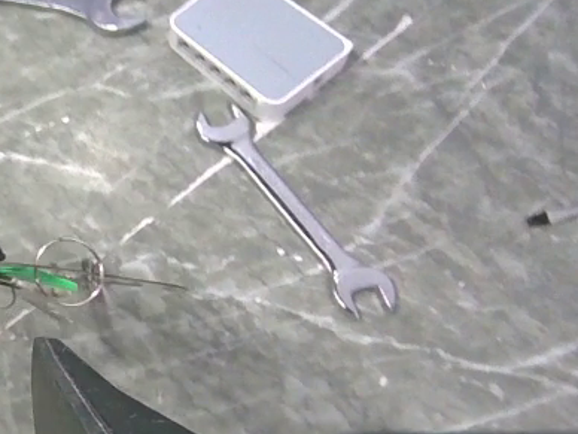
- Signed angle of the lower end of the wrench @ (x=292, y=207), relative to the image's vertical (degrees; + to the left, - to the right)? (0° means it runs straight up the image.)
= -40
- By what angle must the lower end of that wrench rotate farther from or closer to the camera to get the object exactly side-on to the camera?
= Turn it farther from the camera by 16 deg
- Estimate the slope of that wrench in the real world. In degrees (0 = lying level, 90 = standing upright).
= 1 deg
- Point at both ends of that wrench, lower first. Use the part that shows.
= (x=382, y=317) and (x=208, y=107)
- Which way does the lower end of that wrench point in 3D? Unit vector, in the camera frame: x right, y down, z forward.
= x=0.58, y=0.78, z=-0.26
